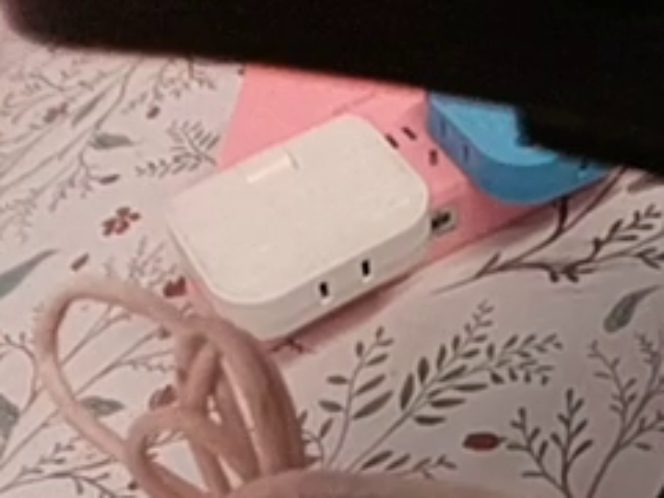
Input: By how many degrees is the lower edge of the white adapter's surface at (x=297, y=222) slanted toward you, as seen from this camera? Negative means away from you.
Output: 44
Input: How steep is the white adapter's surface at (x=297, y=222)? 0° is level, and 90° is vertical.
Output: 12°.
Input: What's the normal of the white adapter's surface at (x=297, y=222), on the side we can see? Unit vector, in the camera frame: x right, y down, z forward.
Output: x=-0.14, y=-0.67, z=-0.73
